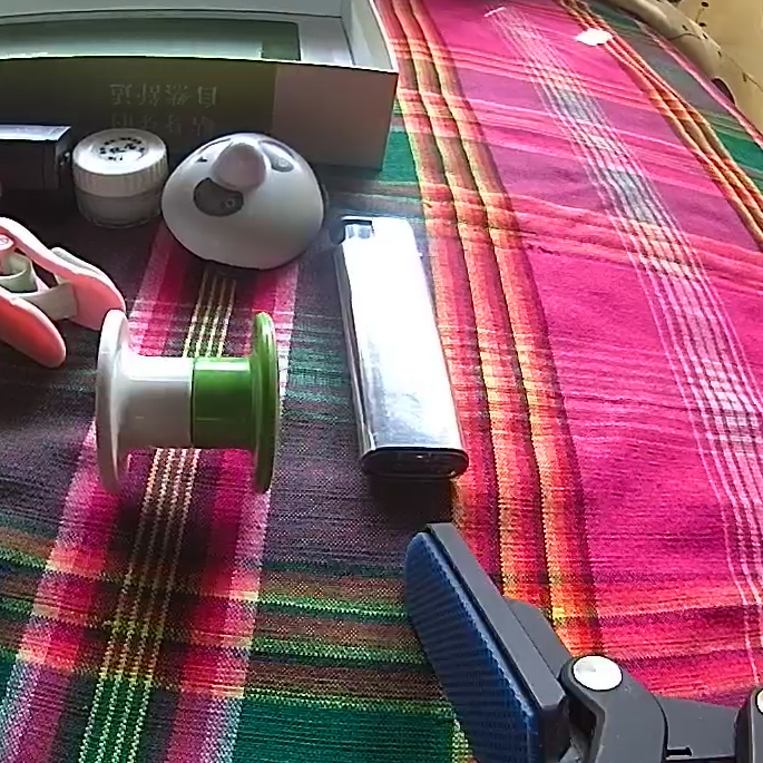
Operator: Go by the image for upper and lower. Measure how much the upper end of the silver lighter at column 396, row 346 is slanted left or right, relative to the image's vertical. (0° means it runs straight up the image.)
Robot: 8 deg left
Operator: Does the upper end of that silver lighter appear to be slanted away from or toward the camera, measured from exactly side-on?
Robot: away
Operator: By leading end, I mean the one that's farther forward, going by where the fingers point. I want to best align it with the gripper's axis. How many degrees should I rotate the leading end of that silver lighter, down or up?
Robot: turn it 33 deg down
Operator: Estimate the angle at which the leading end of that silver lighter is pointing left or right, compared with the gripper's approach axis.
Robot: 6 deg right
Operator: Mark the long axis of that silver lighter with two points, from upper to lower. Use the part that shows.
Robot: column 373, row 210 and column 414, row 483
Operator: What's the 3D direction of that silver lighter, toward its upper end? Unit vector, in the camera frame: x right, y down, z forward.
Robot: (-0.09, -0.76, 0.64)
